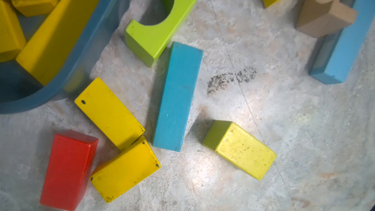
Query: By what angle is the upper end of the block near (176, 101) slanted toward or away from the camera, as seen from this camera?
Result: away by 6°
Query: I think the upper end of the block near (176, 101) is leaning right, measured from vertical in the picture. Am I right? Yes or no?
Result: yes
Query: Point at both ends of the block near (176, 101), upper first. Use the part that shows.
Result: (189, 44) and (166, 149)
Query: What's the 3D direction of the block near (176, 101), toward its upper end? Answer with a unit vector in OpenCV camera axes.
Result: [0.22, -0.97, 0.09]
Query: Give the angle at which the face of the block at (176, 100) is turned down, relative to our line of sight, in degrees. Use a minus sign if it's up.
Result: -3
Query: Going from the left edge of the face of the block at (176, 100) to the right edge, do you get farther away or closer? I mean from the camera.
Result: farther away
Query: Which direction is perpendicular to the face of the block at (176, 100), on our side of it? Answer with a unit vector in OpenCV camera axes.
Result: [0.32, -0.01, -0.95]
